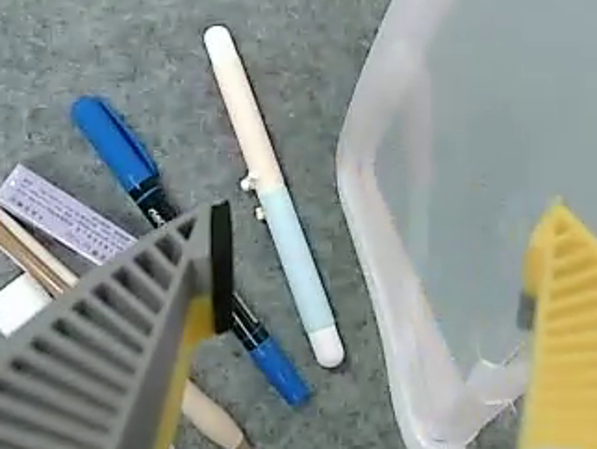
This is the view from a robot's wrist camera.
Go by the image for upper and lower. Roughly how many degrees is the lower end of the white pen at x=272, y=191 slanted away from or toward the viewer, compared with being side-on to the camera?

Toward by 5 deg

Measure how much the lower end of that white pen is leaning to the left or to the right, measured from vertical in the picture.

Right by 19 deg

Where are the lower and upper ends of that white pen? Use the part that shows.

x=334, y=366 and x=214, y=26

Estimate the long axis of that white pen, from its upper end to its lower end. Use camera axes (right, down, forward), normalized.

[0.34, 0.94, -0.05]

